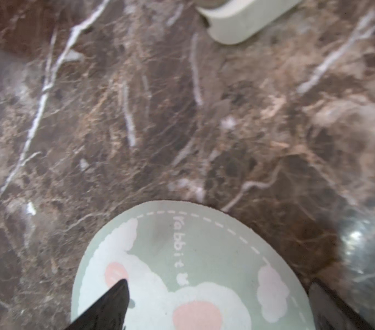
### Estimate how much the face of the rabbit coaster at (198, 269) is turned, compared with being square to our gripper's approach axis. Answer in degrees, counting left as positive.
17

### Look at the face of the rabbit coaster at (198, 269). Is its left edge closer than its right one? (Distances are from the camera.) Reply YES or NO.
NO

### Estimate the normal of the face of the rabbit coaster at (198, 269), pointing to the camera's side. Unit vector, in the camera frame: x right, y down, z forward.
x=-0.42, y=0.03, z=-0.91

